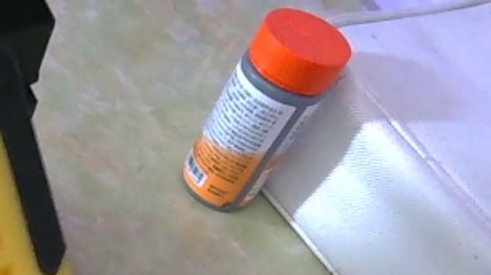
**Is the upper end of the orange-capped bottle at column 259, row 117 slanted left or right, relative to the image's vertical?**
Right.

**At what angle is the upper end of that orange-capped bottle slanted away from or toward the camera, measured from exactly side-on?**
Toward the camera by 28°.

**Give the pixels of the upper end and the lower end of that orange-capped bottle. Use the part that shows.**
column 317, row 16 and column 208, row 204

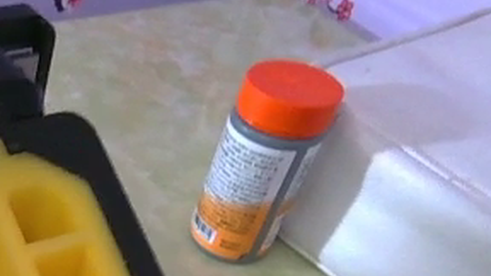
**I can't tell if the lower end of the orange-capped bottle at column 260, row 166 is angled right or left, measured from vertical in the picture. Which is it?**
Left.

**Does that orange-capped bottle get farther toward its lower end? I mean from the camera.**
Yes.

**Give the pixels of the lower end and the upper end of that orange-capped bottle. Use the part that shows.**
column 222, row 259 and column 303, row 62

